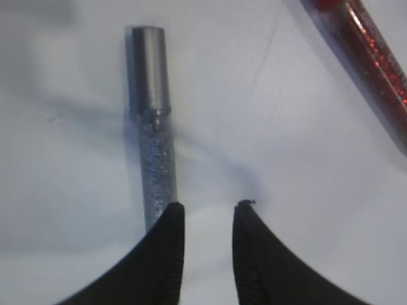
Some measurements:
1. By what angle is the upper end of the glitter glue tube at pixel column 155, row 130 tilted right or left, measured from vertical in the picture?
Left by 4 degrees.
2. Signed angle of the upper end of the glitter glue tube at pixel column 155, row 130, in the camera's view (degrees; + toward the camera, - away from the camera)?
17
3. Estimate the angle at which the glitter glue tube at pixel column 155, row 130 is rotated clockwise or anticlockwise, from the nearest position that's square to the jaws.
Anticlockwise by 1 degree.
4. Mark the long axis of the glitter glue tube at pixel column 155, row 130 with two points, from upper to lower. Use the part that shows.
column 148, row 26 and column 162, row 229
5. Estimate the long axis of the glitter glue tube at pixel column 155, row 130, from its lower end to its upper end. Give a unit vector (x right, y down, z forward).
[-0.02, -0.94, -0.34]
